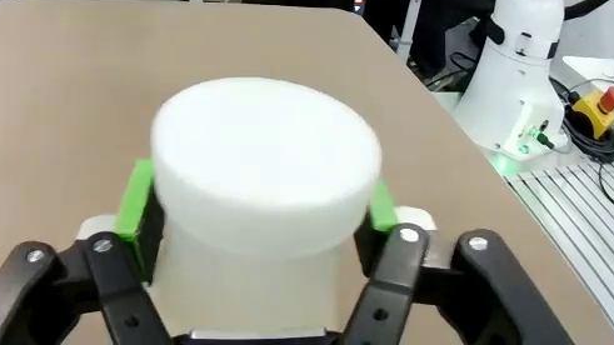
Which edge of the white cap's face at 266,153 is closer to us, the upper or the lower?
The lower edge
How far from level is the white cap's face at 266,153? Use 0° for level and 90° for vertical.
4 deg
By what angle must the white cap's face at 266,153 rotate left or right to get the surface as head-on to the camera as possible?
Turn it left by 6 deg
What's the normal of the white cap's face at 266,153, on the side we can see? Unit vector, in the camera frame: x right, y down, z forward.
[0.12, -0.74, -0.67]
